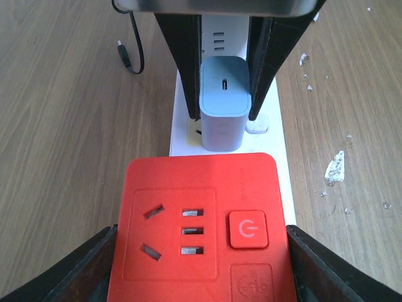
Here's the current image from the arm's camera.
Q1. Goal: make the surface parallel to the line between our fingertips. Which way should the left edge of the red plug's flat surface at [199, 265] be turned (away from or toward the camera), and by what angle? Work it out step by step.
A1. Normal (right, down, forward): x=-0.09, y=-0.44, z=-0.89
Line between the fingertips: x=1.00, y=-0.01, z=0.00
Result: Turn it toward the camera by 5°

